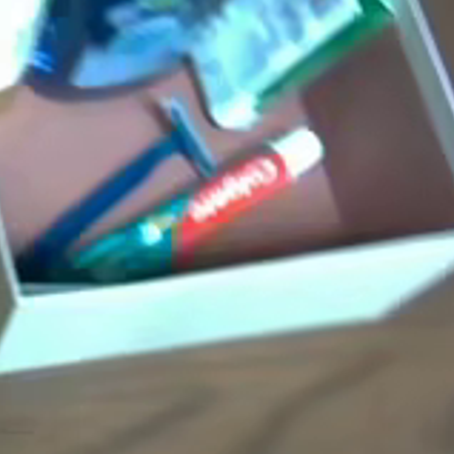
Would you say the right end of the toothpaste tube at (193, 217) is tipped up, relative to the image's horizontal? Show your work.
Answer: Ends: right (319, 140); left (79, 286)
Result: yes
